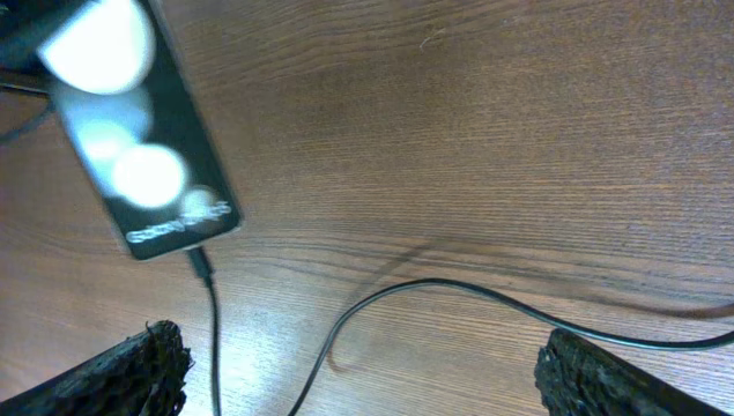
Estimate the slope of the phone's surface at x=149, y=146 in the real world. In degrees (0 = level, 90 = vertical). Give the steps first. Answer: Normal (right, down, forward): [0.08, 0.24, -0.97]
Up: [-0.48, 0.07, -0.87]
Result: 35 degrees
